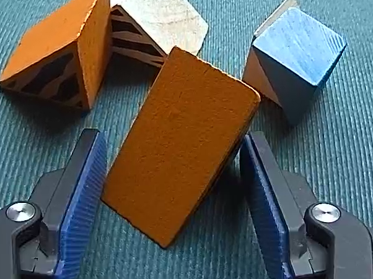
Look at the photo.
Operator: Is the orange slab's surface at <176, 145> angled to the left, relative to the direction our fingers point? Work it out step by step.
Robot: Normal (right, down, forward): (-0.39, 0.21, -0.90)
Fingers: (-0.05, -0.51, 0.86)
Result: Yes
